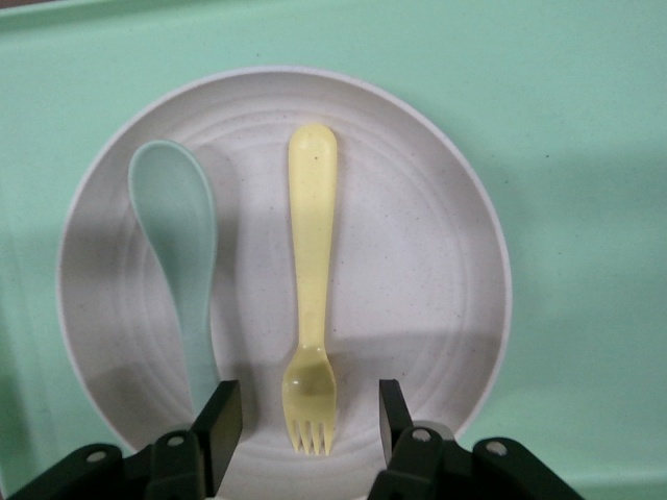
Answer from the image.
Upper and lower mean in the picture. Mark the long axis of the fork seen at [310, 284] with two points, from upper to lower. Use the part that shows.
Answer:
[314, 124] and [305, 454]
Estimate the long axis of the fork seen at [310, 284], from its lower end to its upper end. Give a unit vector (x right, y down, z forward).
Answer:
x=0.03, y=-1.00, z=-0.08
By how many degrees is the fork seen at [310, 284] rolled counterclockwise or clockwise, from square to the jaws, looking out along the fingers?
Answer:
3° clockwise.
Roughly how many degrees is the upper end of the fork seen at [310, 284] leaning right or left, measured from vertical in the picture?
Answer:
2° right.
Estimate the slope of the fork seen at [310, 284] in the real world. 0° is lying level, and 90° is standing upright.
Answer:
2°.
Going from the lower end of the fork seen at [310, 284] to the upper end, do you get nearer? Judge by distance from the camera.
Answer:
Yes.
